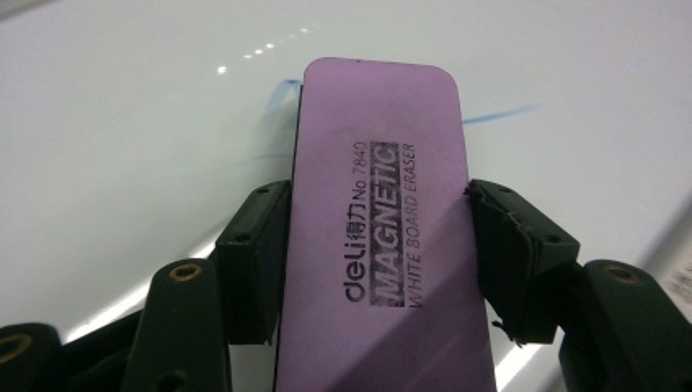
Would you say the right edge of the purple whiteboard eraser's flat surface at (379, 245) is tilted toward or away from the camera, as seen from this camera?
away
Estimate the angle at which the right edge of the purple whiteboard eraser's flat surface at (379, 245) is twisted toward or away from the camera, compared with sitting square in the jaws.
away by 5°
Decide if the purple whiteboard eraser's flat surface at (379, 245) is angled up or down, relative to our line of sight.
up
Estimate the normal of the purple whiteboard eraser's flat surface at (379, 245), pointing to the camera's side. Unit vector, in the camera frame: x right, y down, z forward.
(0.09, -0.37, -0.92)
